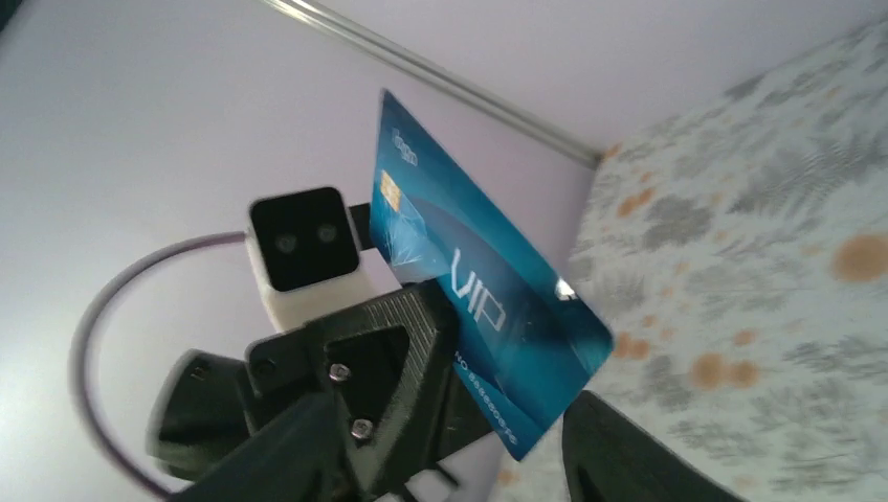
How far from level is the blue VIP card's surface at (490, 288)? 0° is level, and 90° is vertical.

39 degrees.

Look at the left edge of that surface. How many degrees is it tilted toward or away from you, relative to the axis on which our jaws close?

55 degrees away.

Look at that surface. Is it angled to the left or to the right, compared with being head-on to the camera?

Left.

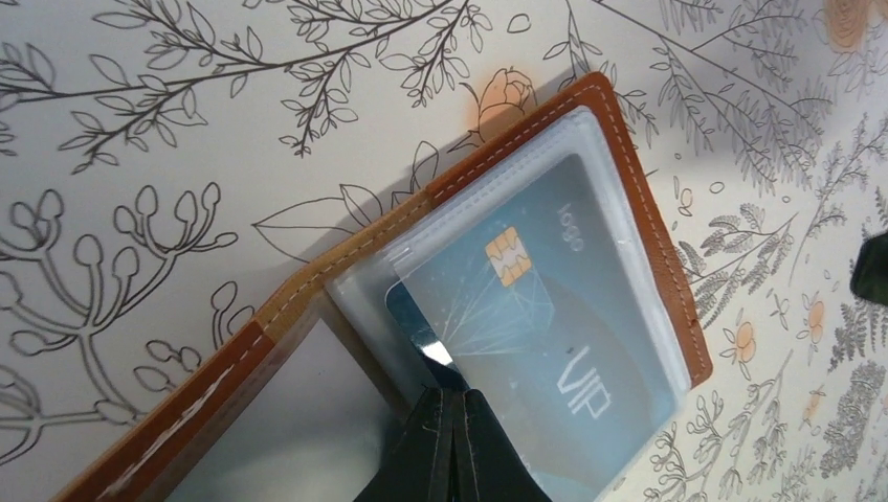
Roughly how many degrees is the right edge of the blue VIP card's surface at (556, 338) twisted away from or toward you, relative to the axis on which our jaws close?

28 degrees away.

